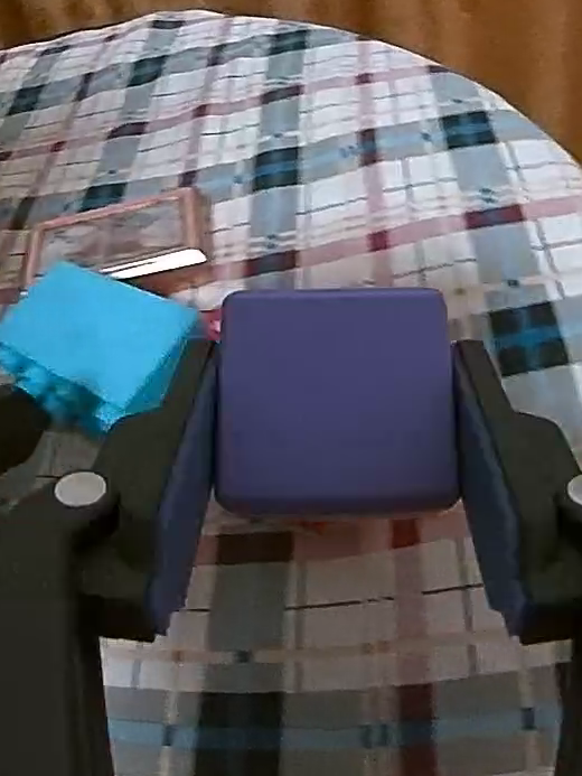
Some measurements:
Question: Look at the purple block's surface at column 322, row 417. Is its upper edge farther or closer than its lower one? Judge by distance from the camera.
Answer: farther

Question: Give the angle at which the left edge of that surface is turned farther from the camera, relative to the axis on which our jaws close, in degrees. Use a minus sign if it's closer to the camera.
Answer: -1

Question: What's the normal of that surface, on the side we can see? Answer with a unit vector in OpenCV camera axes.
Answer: x=-0.02, y=-0.26, z=-0.97

